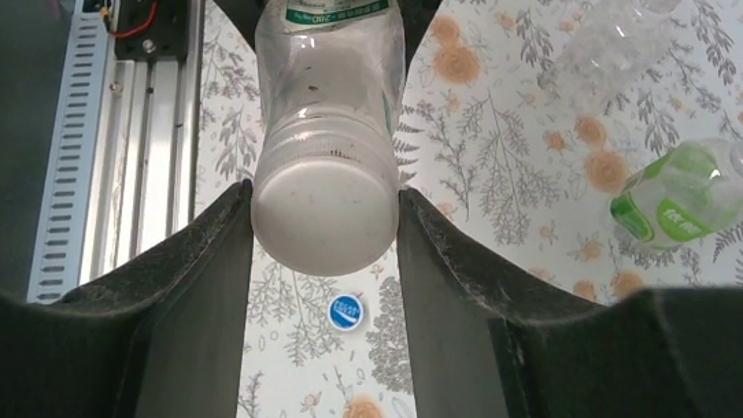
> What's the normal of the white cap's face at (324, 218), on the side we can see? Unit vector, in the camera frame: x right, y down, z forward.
x=0.06, y=0.57, z=-0.82
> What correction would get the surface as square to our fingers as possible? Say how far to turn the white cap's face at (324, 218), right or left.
0 degrees
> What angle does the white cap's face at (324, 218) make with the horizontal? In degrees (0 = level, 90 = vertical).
51 degrees
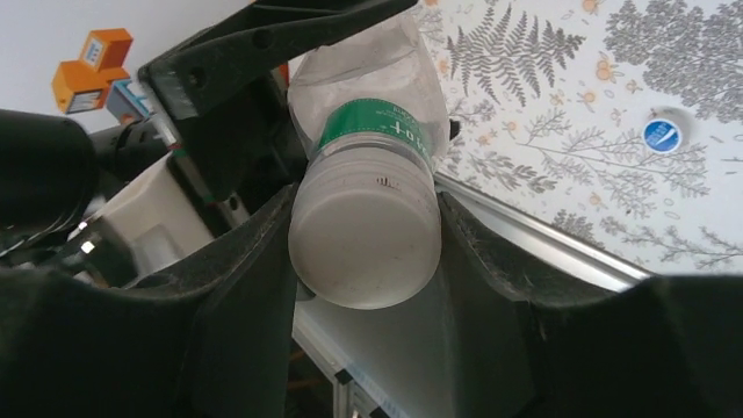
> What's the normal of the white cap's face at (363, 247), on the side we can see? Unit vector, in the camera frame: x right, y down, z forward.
x=-0.04, y=0.46, z=-0.89
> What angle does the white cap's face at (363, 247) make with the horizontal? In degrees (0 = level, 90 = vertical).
48 degrees
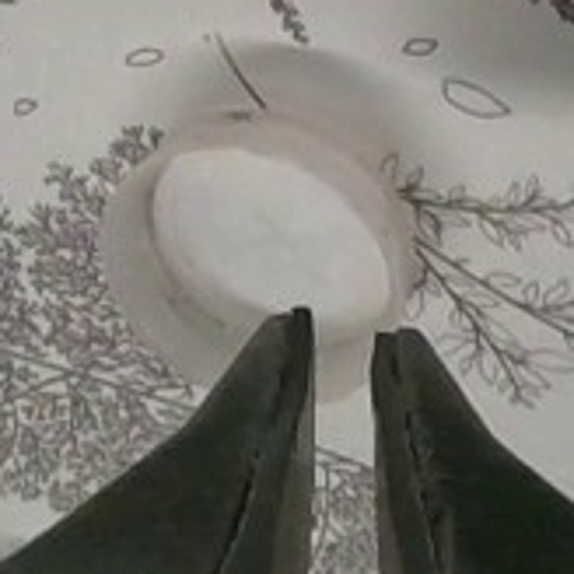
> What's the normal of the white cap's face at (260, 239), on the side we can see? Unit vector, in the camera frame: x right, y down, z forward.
x=-0.33, y=0.57, z=-0.75
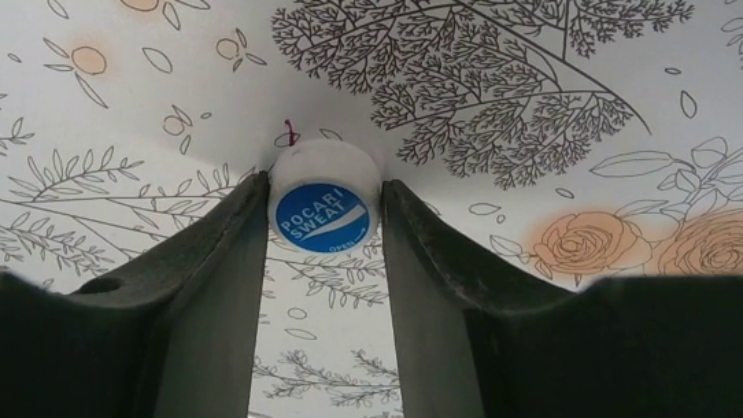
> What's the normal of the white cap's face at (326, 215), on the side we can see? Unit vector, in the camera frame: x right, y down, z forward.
x=0.01, y=0.66, z=-0.75
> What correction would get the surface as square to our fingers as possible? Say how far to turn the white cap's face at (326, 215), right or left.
turn it 3 degrees right
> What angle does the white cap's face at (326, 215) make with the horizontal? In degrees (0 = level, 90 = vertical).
1 degree
